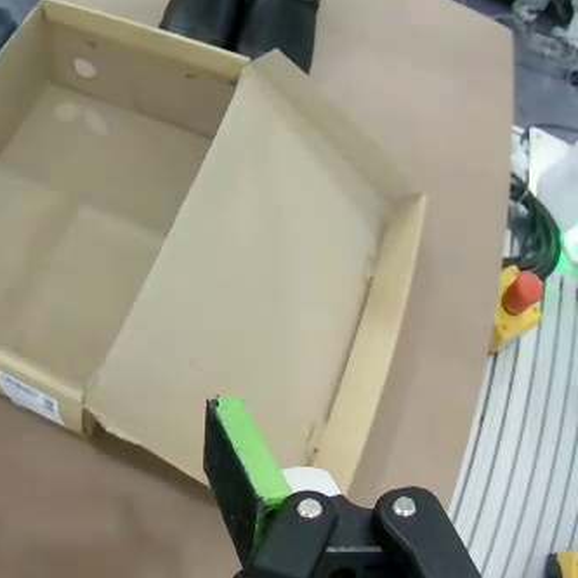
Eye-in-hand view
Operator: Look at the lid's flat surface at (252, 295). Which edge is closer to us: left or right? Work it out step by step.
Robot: Normal (right, down, forward): [0.71, -0.10, -0.70]
Result: Left
